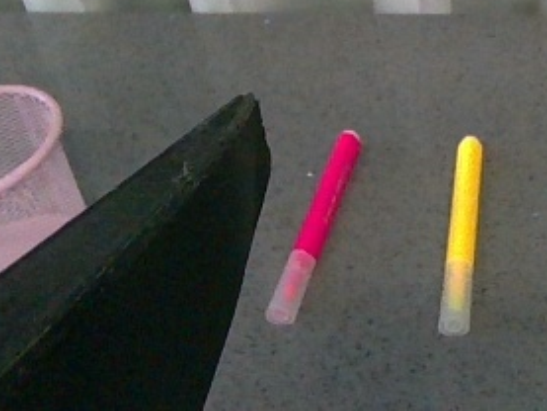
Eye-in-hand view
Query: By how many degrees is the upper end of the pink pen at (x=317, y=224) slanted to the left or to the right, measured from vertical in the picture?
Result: 22° to the right
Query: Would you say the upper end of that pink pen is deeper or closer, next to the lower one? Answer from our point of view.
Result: Deeper
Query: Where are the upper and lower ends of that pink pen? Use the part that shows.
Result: (x=354, y=132) and (x=277, y=324)
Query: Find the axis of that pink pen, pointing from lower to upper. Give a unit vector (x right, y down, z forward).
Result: [0.33, -0.74, 0.58]
